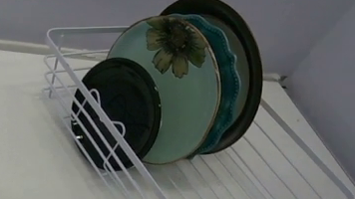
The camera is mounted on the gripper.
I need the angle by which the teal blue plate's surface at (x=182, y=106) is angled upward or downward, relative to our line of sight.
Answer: Upward by 7 degrees.
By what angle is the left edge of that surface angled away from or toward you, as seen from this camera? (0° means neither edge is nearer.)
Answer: Away from me by 31 degrees.
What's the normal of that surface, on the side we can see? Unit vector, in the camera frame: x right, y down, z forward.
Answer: x=-0.53, y=-0.12, z=-0.84
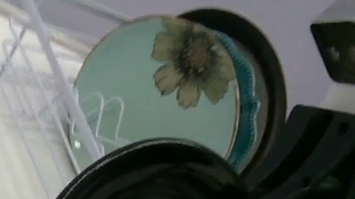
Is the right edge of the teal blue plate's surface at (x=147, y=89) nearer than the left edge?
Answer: Yes.
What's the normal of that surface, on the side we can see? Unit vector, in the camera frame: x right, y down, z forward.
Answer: x=-0.30, y=-0.20, z=-0.93
